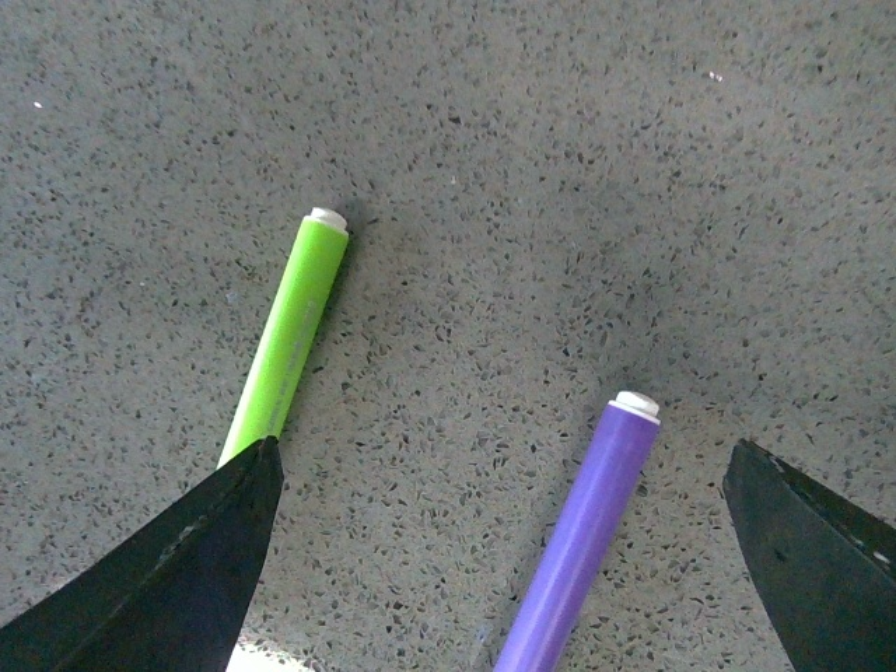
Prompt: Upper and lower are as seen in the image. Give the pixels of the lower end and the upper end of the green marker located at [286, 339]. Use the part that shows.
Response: [241, 472] and [331, 210]

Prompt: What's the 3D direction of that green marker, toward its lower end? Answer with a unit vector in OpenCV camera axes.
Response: x=-0.31, y=0.95, z=-0.06

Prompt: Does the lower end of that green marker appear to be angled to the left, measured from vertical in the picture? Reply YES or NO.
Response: YES

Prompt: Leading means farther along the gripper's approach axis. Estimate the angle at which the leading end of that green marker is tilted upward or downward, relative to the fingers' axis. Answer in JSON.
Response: {"direction": "up", "degrees": 58}

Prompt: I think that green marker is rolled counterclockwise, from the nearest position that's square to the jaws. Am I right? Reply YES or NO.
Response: NO

